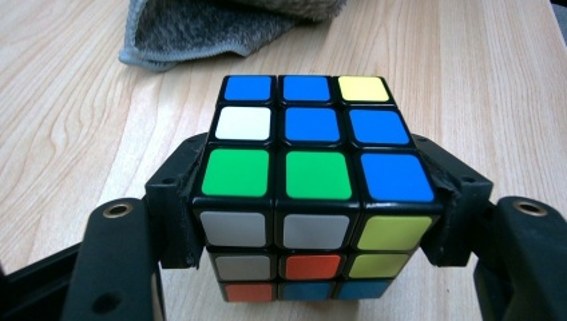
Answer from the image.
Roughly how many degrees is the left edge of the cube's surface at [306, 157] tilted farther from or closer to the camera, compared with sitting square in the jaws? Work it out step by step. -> Normal (right, down, forward): [0.01, -0.63, -0.77]
Line between the fingertips: [1.00, 0.00, 0.00]
Result: 1° closer
